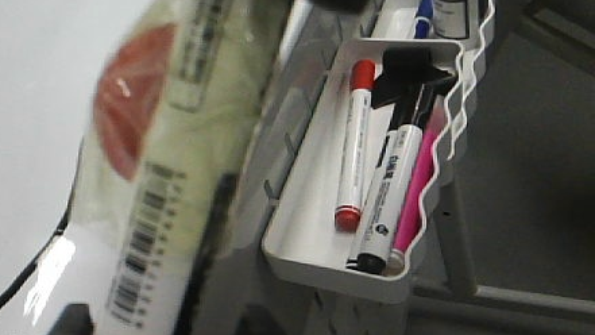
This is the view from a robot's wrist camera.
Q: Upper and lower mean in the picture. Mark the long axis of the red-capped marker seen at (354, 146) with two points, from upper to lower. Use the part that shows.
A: (364, 59) and (345, 230)
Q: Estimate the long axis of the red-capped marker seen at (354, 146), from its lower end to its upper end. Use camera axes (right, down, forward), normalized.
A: [0.13, -0.77, 0.63]
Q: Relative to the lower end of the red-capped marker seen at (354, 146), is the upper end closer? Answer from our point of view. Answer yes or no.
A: No.
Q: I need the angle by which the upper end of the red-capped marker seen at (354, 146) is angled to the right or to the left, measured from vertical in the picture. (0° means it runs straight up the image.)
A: To the right by 6 degrees.
